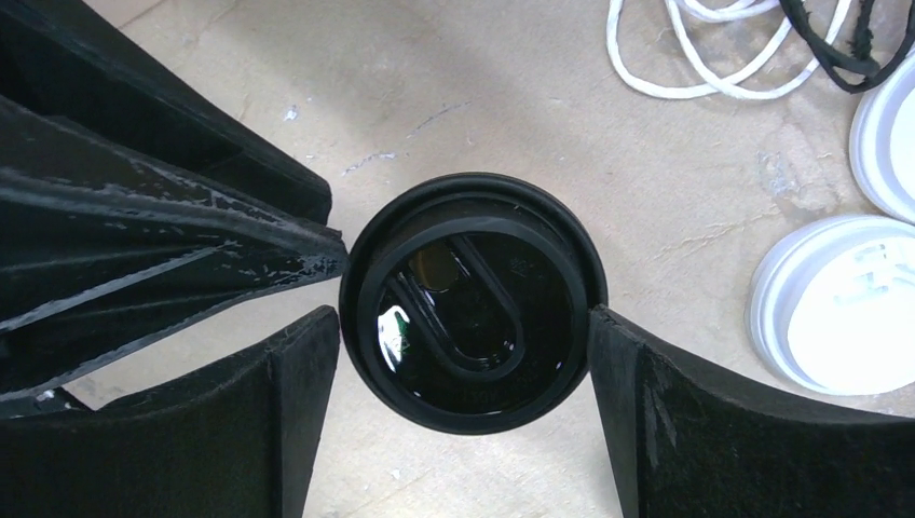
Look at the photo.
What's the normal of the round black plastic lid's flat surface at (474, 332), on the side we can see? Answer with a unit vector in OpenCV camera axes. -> x=-0.06, y=0.17, z=-0.98
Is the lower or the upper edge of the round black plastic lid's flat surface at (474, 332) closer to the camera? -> Upper
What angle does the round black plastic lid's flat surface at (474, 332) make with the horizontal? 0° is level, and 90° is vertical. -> 3 degrees
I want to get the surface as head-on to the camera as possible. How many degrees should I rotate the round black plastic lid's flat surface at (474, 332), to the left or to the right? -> Turn it right by 2 degrees
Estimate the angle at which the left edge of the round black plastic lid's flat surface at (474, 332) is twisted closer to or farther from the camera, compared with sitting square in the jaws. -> Farther by 3 degrees
